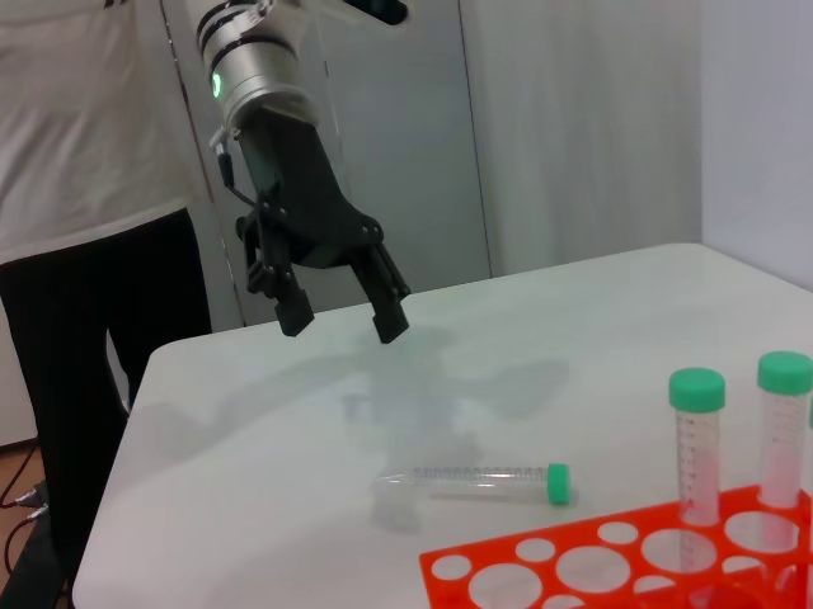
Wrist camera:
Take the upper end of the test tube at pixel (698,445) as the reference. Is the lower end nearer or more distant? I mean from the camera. more distant
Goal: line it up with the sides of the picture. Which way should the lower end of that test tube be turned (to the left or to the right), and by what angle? turn it 1° left
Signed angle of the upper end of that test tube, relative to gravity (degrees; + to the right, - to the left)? -1
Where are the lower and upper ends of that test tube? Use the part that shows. (699,525) and (697,368)
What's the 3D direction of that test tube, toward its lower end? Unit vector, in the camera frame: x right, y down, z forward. x=0.17, y=0.88, z=0.44
